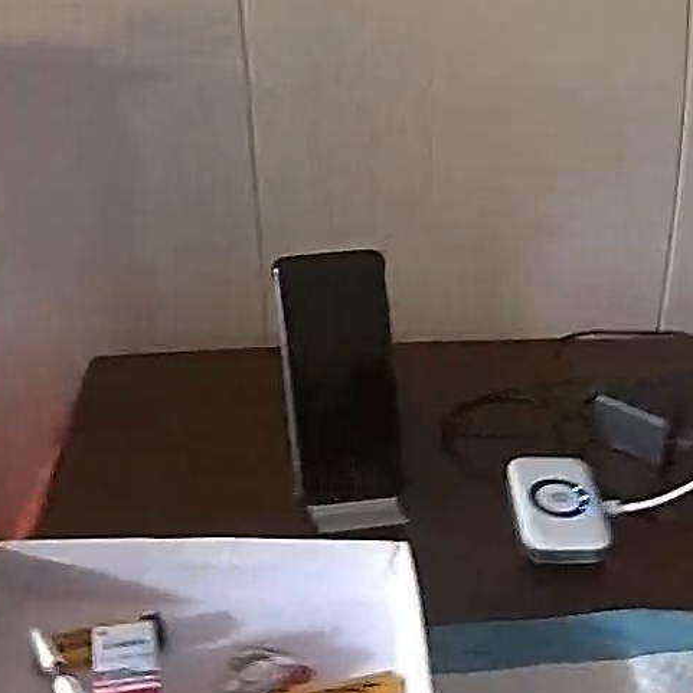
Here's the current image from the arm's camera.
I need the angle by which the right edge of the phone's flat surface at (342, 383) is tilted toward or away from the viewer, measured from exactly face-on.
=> away by 10°
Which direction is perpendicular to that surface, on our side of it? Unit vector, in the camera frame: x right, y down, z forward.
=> x=0.18, y=-0.01, z=-0.98
